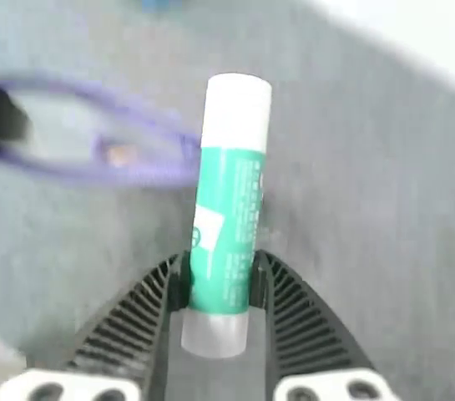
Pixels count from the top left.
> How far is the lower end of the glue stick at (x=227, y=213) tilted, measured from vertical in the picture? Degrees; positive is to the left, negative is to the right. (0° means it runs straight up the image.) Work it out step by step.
Ends: lower (x=214, y=358); upper (x=239, y=73)
Result: 5
